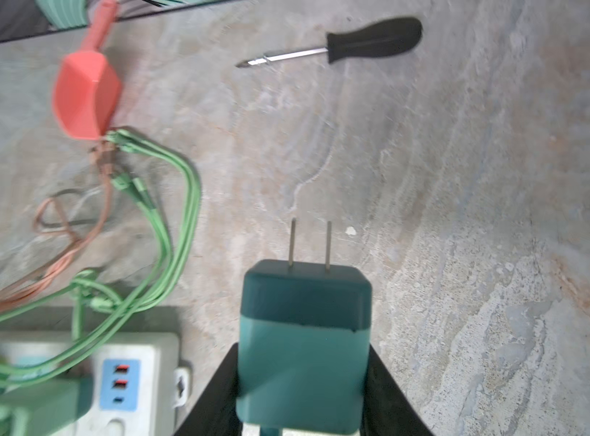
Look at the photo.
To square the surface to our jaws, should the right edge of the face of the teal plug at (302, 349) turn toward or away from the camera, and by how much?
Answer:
Turn it 4 deg away from the camera
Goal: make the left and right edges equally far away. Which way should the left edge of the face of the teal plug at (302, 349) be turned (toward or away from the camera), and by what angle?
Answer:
Turn it 3 deg toward the camera
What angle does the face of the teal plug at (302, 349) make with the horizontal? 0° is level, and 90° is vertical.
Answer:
14 deg
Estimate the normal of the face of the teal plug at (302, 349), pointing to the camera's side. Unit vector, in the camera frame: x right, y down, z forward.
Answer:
(-0.08, 0.05, -1.00)
